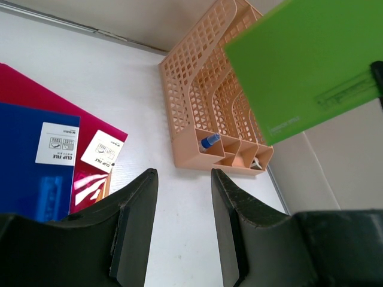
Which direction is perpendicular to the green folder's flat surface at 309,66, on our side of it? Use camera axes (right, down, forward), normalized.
(-0.47, 0.00, -0.88)
